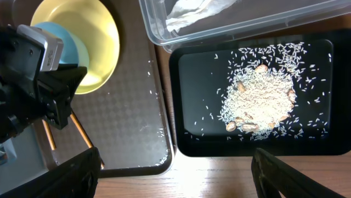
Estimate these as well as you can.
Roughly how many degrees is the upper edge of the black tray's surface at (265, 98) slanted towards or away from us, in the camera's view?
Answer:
11 deg towards us
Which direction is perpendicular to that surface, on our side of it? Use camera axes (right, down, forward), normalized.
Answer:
(-0.16, 0.19, -0.97)
